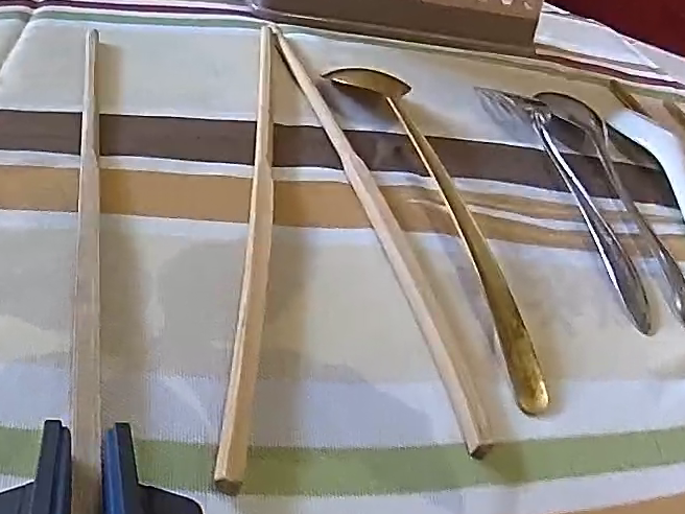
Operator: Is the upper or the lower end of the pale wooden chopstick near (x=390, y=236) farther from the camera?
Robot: upper
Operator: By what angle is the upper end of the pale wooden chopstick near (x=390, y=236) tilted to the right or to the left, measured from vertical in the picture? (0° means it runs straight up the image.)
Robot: 27 degrees left
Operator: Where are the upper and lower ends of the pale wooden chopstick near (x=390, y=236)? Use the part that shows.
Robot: (x=273, y=32) and (x=483, y=452)
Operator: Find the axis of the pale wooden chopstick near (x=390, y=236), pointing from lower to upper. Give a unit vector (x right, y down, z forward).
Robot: (-0.29, -0.68, 0.67)
